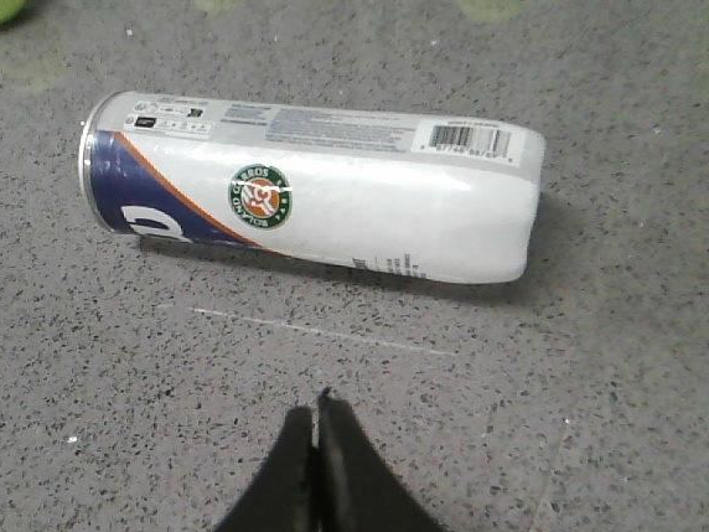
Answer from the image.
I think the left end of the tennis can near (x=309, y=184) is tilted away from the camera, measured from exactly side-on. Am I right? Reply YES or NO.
YES
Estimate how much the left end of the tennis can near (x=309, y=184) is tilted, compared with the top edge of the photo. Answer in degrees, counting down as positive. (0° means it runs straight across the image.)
-8
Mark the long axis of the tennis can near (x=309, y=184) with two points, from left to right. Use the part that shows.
(x=79, y=149) and (x=535, y=216)
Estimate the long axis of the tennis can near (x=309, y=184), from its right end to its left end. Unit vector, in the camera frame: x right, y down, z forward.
x=-0.97, y=-0.17, z=0.17
